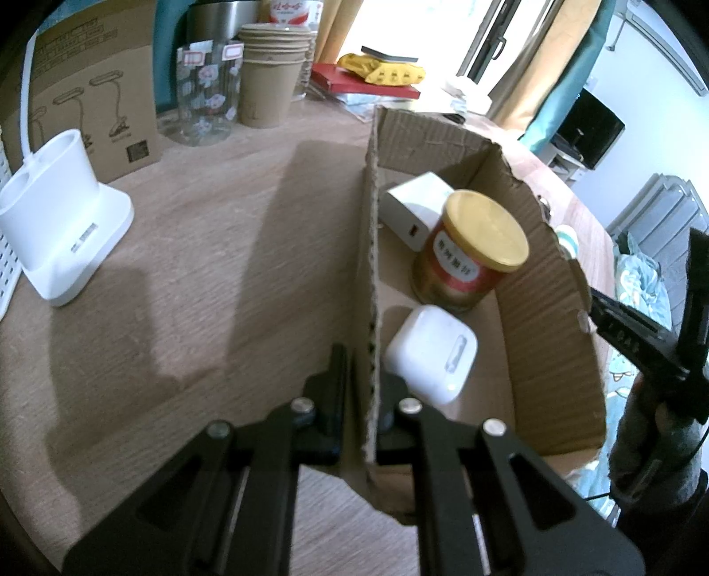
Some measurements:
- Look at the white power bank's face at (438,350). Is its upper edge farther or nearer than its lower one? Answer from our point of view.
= farther
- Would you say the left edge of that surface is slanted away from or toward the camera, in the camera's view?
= toward the camera
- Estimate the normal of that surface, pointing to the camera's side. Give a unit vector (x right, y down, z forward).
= x=0.19, y=-0.60, z=-0.78
